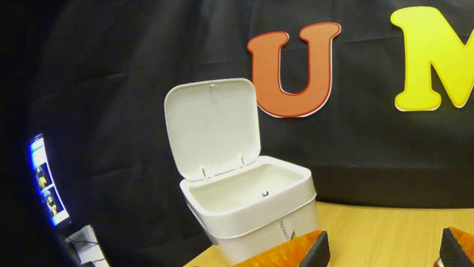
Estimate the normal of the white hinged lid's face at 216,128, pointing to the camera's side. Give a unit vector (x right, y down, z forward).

x=0.47, y=0.13, z=-0.87

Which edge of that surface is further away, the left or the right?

Right.

